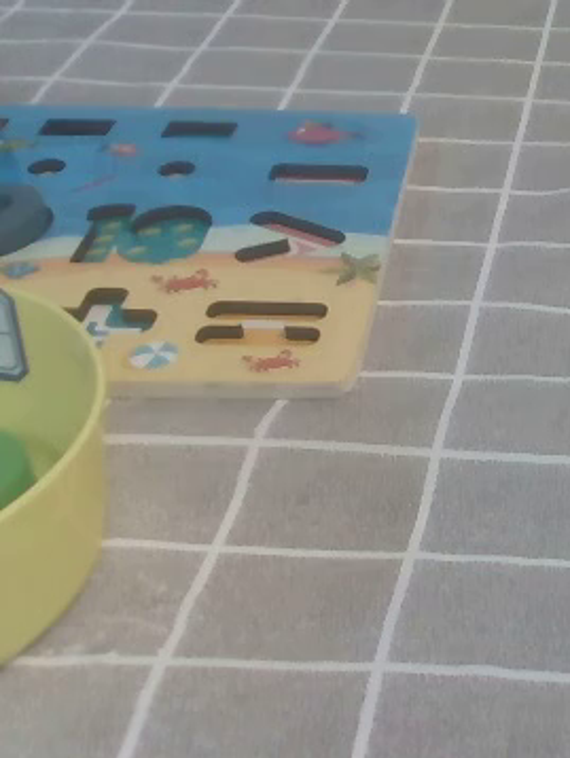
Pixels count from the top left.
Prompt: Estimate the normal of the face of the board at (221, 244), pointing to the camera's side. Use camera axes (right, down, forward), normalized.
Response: [-0.19, -0.80, -0.56]

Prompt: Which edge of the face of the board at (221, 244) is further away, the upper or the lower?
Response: the upper edge

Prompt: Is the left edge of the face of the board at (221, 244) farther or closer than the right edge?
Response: farther

